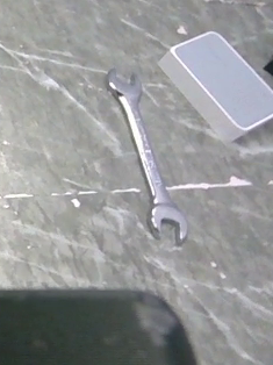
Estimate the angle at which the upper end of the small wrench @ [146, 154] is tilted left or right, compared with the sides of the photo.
Left by 17 degrees
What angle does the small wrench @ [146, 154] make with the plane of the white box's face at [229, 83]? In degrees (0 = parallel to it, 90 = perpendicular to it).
3 degrees
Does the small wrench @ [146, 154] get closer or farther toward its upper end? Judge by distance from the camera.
Farther
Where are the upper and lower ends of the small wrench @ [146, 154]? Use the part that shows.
[118, 67] and [175, 245]
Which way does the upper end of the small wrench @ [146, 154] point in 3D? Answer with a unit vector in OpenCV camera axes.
x=-0.24, y=-0.90, z=0.36
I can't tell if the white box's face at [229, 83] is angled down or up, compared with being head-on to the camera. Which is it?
Up
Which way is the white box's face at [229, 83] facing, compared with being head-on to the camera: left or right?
Right
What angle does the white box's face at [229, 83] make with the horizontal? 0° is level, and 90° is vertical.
4 degrees
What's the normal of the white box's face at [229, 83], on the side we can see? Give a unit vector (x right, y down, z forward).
x=0.47, y=-0.39, z=-0.79
